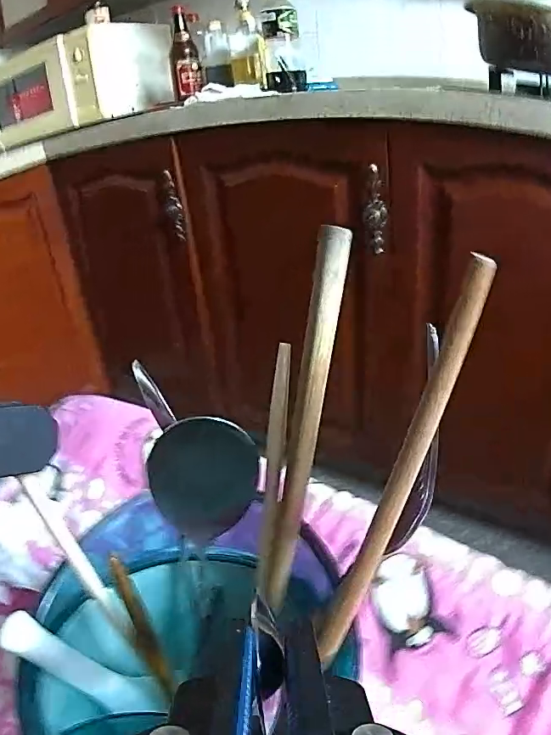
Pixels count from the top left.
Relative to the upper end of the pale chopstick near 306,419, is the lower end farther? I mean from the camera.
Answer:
yes
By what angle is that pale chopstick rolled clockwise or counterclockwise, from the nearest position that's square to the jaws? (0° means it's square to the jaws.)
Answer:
7 degrees clockwise
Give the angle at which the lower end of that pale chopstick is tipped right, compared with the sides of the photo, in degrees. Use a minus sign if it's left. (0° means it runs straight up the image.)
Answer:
-9
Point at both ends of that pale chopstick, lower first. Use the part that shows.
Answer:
273,612 and 337,226
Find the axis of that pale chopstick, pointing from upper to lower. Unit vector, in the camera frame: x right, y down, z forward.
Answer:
x=-0.13, y=0.97, z=0.21
